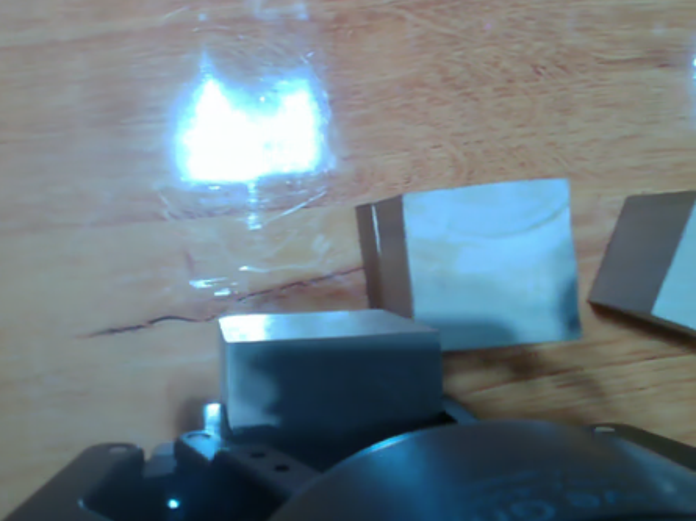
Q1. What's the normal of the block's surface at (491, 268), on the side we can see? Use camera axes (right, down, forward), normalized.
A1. x=0.12, y=0.01, z=-0.99

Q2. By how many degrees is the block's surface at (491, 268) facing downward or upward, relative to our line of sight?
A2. 1° down

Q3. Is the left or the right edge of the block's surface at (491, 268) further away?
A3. right

